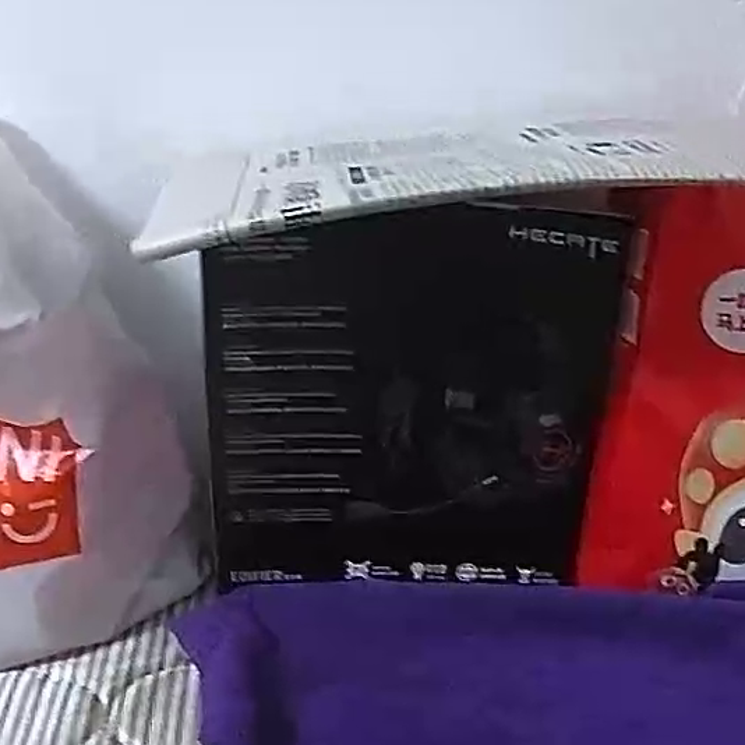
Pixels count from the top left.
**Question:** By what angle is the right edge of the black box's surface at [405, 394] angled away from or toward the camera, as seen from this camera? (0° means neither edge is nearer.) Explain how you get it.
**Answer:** Normal (right, down, forward): [0.08, 0.29, -0.95]
Result: 7° away from the camera

